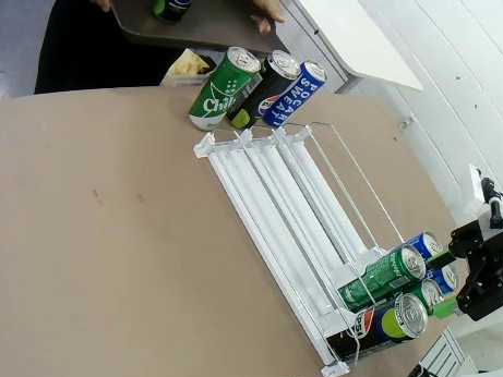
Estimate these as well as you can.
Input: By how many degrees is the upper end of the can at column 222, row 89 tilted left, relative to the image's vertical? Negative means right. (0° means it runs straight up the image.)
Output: -34
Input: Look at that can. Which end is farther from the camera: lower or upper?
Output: Lower
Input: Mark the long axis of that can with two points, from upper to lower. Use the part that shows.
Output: column 249, row 52 and column 197, row 127
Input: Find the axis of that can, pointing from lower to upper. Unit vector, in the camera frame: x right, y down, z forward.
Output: x=0.49, y=-0.54, z=-0.68
